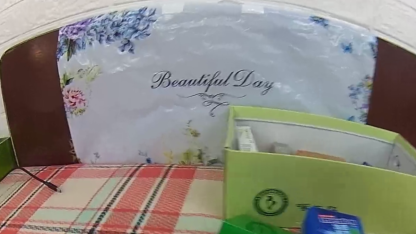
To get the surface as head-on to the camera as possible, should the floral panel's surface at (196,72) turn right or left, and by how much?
turn it right by 7°
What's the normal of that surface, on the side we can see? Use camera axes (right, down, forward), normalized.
(-0.09, 0.26, -0.96)
